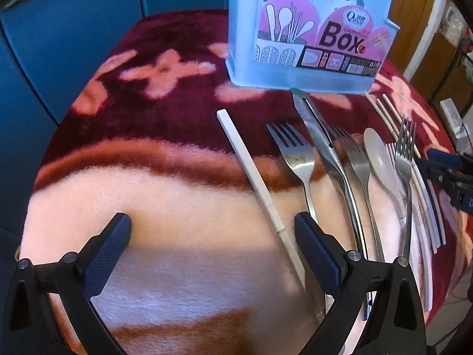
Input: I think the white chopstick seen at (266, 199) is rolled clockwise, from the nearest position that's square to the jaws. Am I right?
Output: no
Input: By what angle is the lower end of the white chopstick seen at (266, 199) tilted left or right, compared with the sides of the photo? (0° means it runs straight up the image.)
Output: right by 26°
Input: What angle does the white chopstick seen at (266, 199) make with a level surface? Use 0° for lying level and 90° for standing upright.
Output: 5°
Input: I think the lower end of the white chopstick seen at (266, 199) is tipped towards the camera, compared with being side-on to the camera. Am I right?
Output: yes
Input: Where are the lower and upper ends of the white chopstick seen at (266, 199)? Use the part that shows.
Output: (308, 289) and (219, 110)
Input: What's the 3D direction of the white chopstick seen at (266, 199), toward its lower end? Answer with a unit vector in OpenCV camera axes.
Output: (0.42, 0.86, -0.29)
